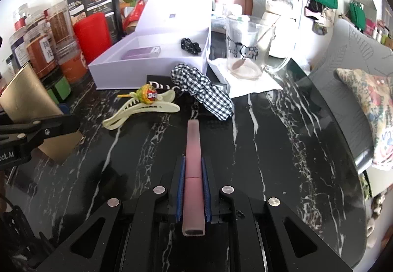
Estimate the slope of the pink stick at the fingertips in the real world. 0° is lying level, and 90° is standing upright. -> 24 deg
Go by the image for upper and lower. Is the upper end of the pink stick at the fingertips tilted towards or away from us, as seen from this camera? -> Away
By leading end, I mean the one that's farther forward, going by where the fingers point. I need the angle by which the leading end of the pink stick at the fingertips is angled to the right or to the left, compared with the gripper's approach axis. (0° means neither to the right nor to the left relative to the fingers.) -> 0 deg
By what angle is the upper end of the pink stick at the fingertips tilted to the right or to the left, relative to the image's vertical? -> 0 deg
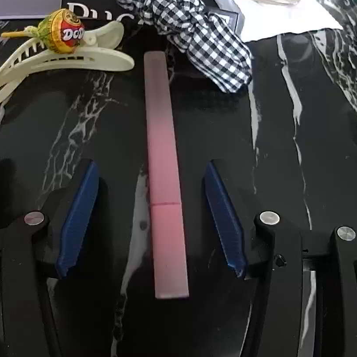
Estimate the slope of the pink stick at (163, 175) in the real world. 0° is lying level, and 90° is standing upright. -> 0 deg
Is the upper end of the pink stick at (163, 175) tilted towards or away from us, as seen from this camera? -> Away
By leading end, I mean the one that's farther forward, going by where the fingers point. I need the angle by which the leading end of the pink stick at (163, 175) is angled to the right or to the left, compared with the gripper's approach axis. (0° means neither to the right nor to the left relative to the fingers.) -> 3 deg left
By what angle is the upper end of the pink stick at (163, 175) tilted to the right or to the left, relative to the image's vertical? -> 4 deg left
